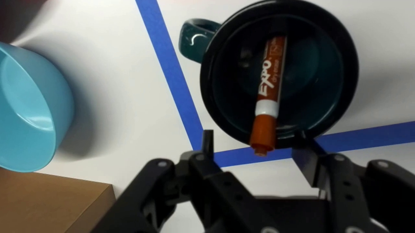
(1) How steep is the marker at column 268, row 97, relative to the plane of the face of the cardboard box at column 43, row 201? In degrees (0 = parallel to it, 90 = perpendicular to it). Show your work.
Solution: Ends: upper column 277, row 35; lower column 260, row 156
Axis, lower to upper (right, down, forward): (0.21, -0.90, 0.37)
Other normal: (-0.01, -0.92, -0.39)
Result: 43°.
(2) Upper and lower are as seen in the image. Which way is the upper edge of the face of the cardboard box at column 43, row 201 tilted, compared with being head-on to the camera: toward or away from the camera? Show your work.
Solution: Normal (right, down, forward): (-0.01, -0.92, -0.39)
Result: Away.
